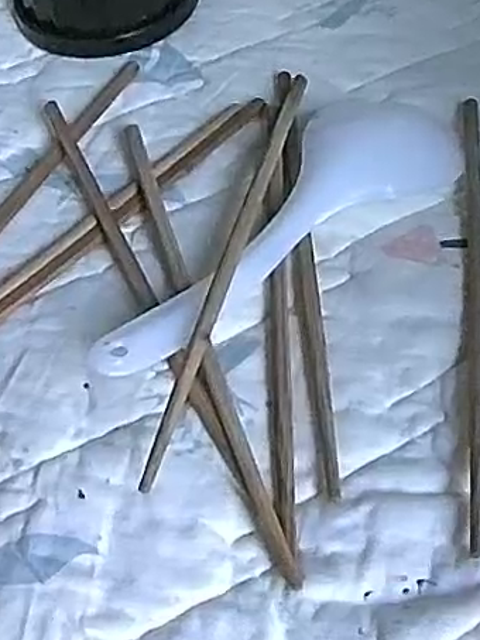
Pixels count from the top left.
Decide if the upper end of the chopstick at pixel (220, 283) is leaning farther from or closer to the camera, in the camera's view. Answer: Farther from the camera
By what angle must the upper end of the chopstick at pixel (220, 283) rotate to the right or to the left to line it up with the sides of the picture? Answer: Turn it to the left by 21 deg
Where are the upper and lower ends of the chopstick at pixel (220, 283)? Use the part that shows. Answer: (299, 76) and (141, 488)
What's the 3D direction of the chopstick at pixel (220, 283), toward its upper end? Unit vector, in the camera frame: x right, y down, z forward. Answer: [0.28, -0.81, 0.52]
